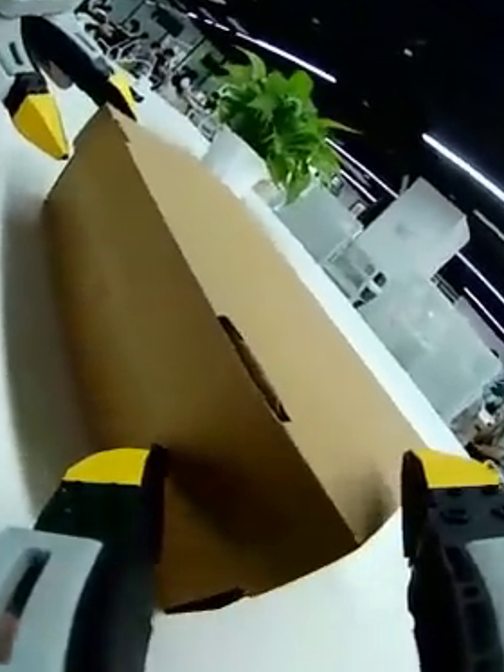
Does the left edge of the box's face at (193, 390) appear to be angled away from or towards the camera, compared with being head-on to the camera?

away

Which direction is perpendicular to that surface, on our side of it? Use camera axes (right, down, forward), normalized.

x=-0.61, y=-0.15, z=-0.78

